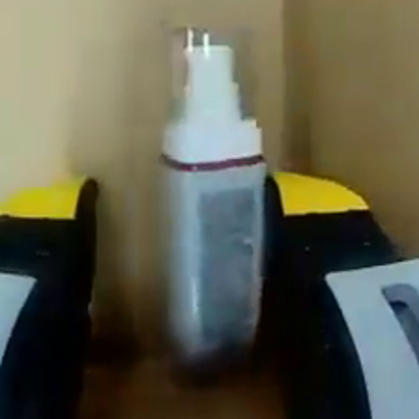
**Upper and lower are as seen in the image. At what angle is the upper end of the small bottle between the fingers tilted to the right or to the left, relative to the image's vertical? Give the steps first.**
Ends: upper (205,29); lower (223,370)
Result: left by 3 degrees

